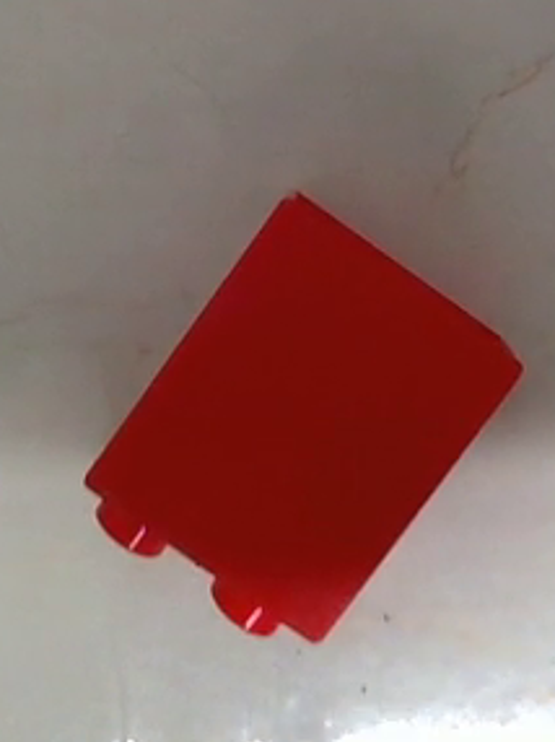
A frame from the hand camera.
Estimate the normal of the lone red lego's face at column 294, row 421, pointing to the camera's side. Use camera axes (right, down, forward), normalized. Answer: x=-0.05, y=0.24, z=-0.97
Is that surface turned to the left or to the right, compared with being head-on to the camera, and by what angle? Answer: left by 2°
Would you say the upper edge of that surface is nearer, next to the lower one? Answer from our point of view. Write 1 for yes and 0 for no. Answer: 1
